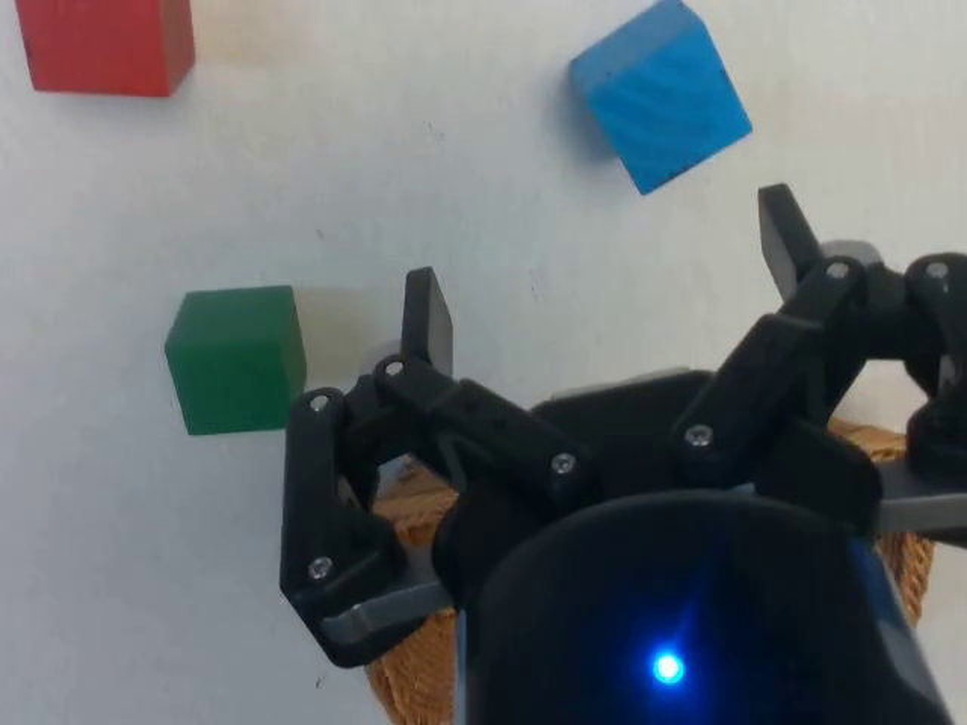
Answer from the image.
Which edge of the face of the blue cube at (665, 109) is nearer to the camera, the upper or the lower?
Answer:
The upper edge
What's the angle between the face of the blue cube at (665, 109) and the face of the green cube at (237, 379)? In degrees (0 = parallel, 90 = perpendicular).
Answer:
3 degrees
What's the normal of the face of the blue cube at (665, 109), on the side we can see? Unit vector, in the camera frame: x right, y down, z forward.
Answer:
(-0.01, 0.50, -0.87)
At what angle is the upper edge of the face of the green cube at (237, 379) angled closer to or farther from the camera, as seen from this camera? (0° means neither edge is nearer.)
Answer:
Closer to the camera by 34 degrees
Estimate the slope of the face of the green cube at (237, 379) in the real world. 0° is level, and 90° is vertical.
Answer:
1 degree
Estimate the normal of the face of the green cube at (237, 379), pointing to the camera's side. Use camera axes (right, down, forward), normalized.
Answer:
(0.03, 0.53, -0.85)
